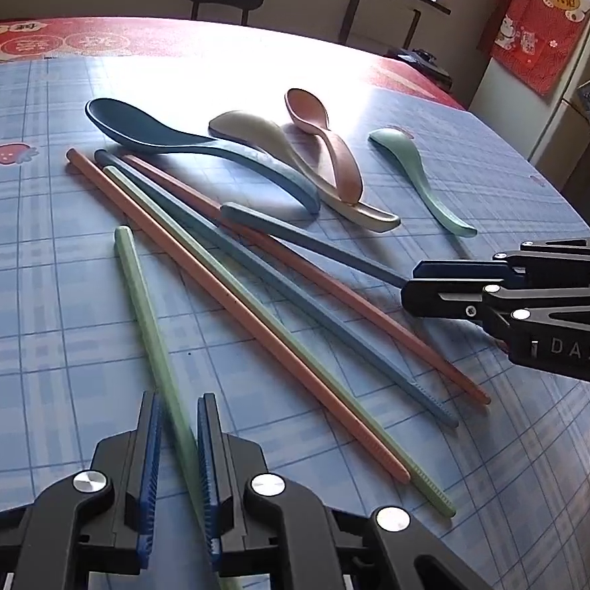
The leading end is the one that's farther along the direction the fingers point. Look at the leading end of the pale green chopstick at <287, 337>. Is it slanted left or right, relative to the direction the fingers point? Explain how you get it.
Ends: left <106, 166>; right <455, 515>
Axis, right to left (right, down, forward): [-0.71, -0.66, 0.24]
Fingers: [-0.29, -0.26, 0.92]
Result: Left.
